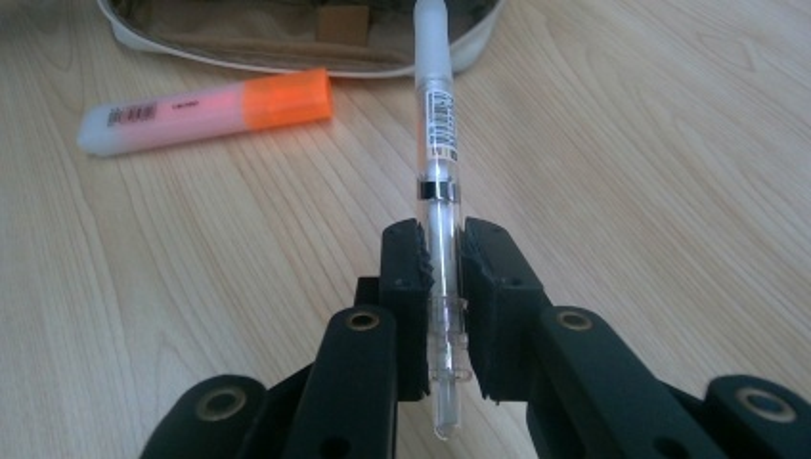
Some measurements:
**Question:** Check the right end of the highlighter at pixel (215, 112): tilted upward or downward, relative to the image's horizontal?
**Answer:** Up

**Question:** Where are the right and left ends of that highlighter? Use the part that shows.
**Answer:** (330, 89) and (76, 139)

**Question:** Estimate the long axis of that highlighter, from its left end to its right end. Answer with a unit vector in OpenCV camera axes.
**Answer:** (0.98, -0.18, -0.02)

